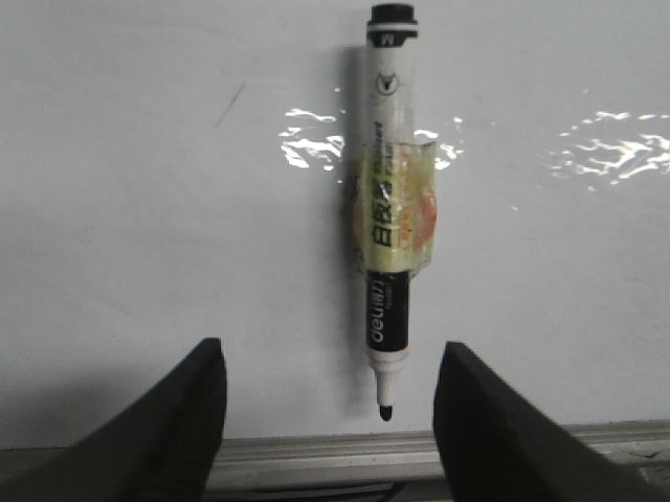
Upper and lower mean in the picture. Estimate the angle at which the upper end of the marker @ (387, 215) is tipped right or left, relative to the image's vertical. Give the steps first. Ends: upper (390, 4); lower (386, 420)
Result: 0°
